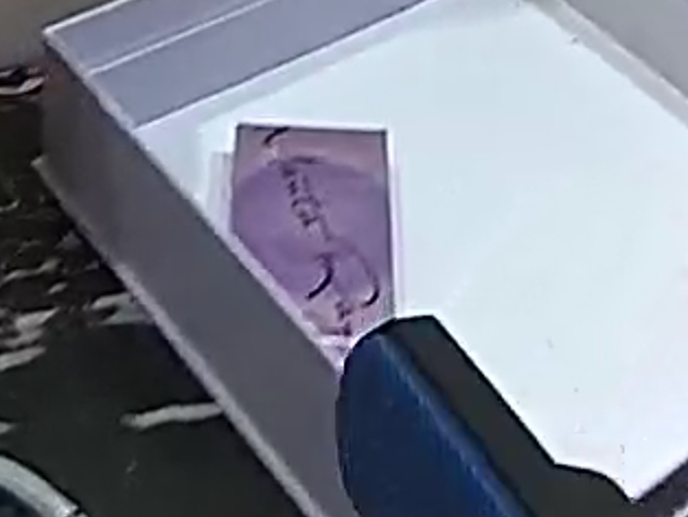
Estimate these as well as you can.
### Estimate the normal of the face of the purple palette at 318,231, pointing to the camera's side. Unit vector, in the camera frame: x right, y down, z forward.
[0.17, -0.67, -0.73]

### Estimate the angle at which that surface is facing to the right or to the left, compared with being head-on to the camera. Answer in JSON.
{"direction": "right", "degrees": 12}

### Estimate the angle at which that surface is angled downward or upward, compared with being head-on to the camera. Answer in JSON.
{"direction": "up", "degrees": 44}

